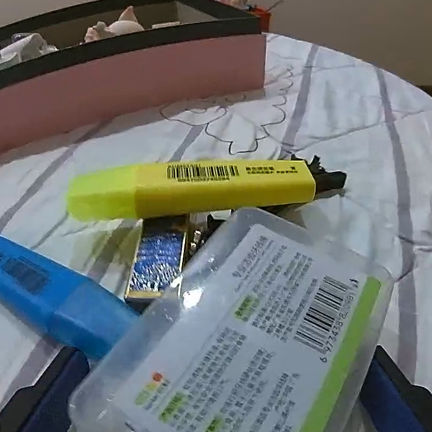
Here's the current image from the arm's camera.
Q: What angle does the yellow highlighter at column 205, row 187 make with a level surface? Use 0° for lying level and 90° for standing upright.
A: 3 deg
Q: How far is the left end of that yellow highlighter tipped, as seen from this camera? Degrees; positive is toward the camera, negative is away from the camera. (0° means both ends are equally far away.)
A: 7
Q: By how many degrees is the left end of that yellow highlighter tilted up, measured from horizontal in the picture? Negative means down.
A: -4
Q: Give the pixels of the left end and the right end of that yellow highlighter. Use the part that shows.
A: column 65, row 200 and column 345, row 180
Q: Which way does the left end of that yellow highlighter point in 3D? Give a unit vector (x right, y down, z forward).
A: (-0.99, 0.08, -0.13)
